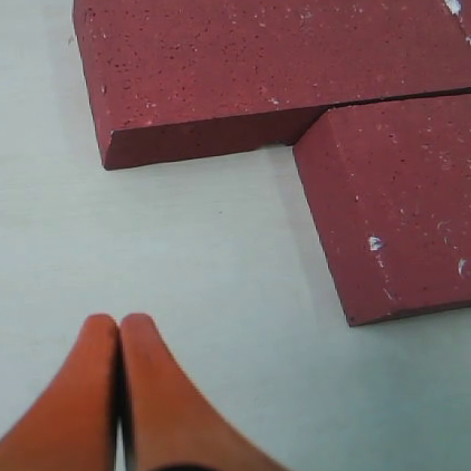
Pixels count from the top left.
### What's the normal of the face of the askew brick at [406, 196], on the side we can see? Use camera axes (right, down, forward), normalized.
[0.27, -0.32, -0.91]

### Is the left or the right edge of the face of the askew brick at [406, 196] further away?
the right edge

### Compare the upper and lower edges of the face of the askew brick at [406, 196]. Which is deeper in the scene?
the upper edge

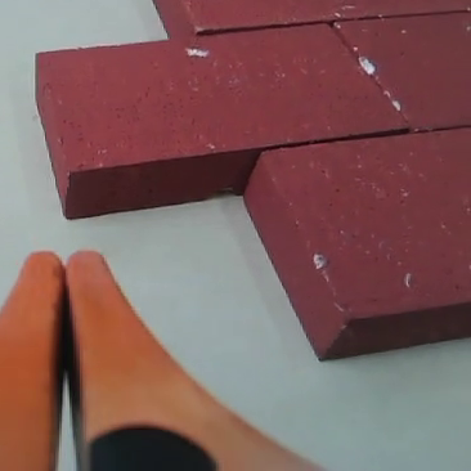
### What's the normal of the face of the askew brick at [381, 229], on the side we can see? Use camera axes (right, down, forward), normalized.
[0.23, -0.56, -0.80]

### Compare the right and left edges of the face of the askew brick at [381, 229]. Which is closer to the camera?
the left edge

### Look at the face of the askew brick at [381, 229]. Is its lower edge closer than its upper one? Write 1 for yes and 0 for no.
1

